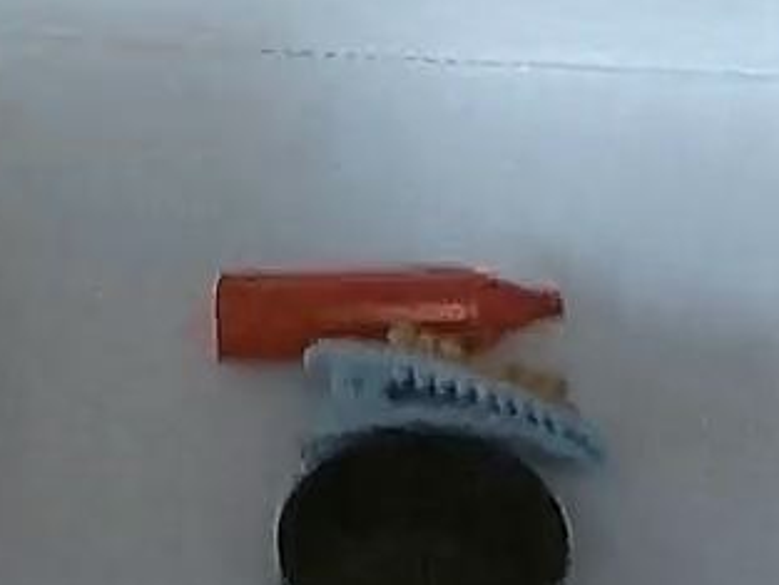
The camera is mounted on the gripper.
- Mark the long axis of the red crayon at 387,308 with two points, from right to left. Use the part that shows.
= 561,305 and 214,308
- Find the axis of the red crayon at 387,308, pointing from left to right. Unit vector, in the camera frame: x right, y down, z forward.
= (1.00, -0.01, 0.07)
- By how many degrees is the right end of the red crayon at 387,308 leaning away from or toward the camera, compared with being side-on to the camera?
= 4 deg away
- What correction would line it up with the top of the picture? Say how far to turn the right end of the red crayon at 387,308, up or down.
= 0 deg
